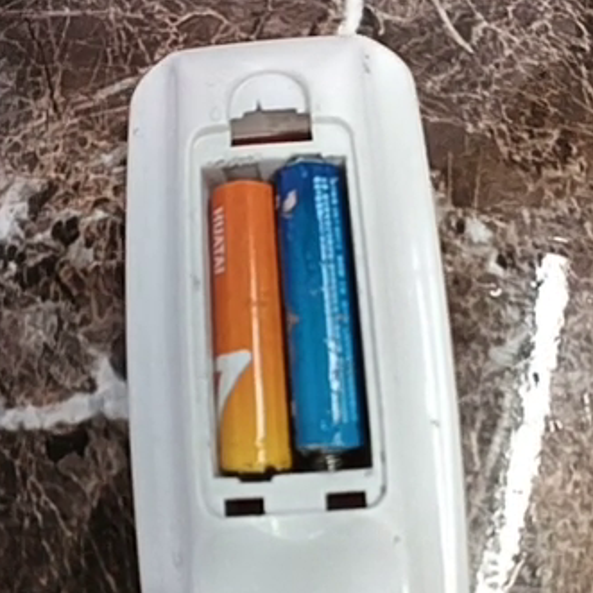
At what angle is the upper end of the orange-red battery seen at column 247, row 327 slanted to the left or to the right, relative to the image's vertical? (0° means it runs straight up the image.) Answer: to the left by 3 degrees
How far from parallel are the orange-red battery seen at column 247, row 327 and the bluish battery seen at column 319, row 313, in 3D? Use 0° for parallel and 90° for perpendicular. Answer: 1 degree
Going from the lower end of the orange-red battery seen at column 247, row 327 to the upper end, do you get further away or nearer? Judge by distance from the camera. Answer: further away
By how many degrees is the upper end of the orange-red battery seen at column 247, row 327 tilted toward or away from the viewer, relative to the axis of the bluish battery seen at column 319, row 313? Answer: away from the viewer by 1 degree
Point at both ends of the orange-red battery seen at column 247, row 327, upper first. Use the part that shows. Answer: column 239, row 181 and column 257, row 473
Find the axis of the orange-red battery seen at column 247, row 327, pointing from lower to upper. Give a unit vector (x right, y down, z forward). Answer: (-0.08, -0.96, 0.28)
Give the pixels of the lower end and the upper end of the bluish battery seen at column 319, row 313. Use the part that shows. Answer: column 331, row 467 and column 307, row 159
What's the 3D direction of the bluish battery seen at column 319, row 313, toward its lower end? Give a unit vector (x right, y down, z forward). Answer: (0.07, 0.96, -0.26)
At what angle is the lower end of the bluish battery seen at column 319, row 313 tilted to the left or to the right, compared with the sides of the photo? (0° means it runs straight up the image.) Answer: to the right by 4 degrees
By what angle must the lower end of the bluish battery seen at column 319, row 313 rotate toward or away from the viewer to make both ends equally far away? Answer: turn it away from the viewer by 14 degrees
